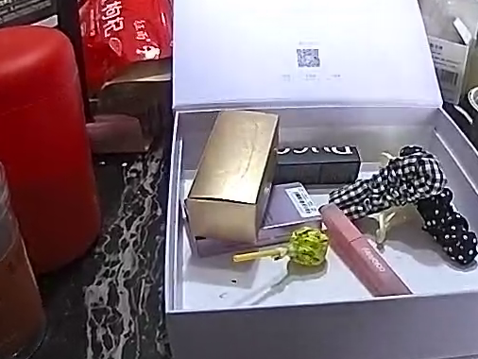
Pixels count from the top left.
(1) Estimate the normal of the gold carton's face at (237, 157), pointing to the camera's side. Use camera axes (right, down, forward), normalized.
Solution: (0.00, -0.75, -0.66)
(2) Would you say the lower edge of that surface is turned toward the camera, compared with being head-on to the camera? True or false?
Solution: true
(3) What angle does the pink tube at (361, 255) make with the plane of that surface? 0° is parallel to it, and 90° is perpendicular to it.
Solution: 3°
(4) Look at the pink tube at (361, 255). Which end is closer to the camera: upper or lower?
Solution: lower
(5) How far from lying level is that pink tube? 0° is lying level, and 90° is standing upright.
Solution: 4°
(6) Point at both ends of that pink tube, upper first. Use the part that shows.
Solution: (321, 208) and (400, 303)
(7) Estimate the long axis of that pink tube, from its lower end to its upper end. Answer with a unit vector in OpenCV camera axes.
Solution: (-0.42, -0.55, 0.72)
